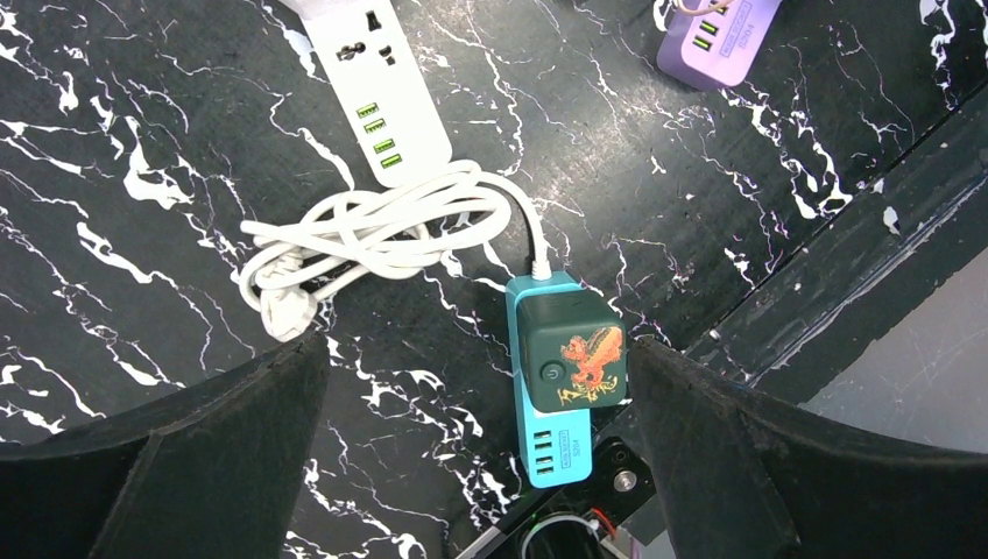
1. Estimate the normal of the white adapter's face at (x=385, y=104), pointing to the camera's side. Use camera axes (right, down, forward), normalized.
(0.17, 0.26, -0.95)
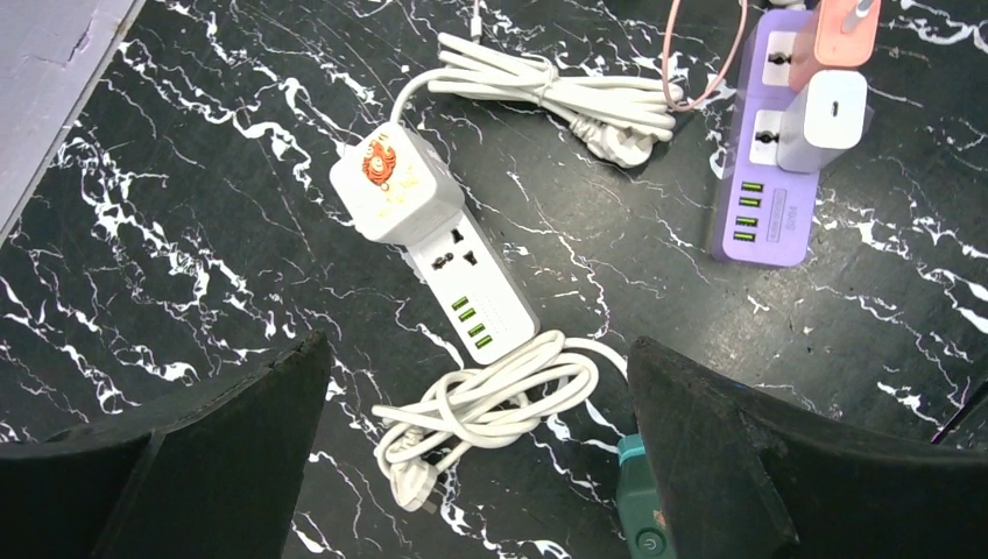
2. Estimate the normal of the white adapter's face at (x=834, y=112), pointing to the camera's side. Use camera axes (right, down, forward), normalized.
(-0.18, -0.09, -0.98)
